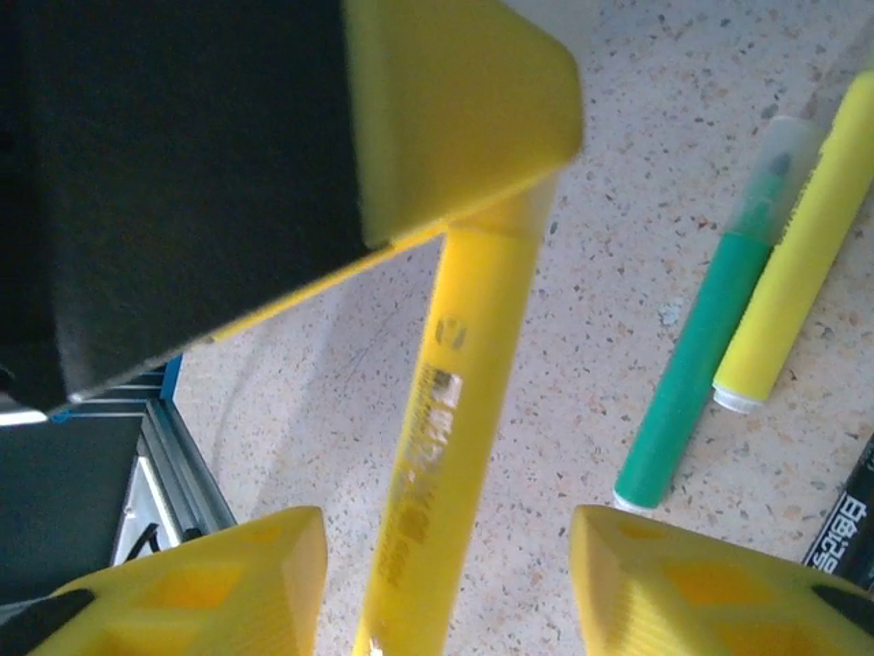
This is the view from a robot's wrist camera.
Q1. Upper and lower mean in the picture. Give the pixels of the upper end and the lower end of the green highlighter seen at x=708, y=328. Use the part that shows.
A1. x=798, y=119 and x=629, y=512

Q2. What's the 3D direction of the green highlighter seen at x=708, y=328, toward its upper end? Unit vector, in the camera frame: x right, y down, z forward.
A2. [0.30, -0.93, -0.21]

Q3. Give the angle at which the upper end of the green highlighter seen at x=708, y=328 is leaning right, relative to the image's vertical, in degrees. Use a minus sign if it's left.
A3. 23

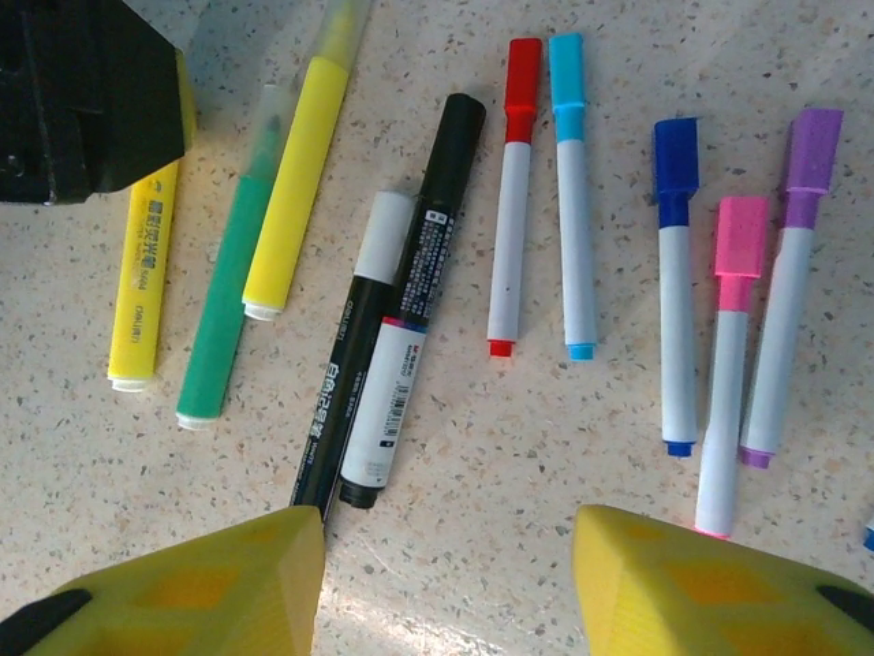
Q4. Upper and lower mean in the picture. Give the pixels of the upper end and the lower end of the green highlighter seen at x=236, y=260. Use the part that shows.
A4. x=281, y=90 and x=192, y=428

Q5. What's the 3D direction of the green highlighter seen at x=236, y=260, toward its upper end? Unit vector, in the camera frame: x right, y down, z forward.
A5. [0.25, -0.97, 0.03]

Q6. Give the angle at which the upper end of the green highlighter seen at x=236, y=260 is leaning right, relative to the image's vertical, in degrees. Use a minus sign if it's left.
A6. 15

